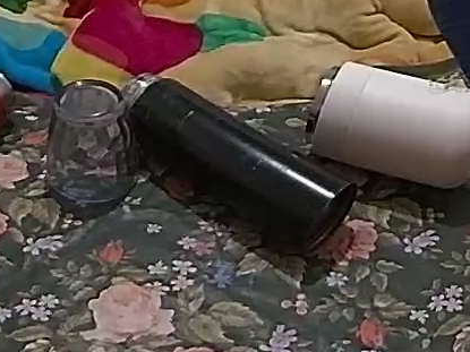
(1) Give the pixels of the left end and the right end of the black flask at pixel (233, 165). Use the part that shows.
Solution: (132, 93) and (337, 231)
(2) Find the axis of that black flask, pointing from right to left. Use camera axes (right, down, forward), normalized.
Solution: x=-0.73, y=-0.54, z=0.42
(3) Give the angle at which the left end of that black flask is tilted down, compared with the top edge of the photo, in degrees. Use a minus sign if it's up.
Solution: -34
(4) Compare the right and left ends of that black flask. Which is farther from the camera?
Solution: the left end
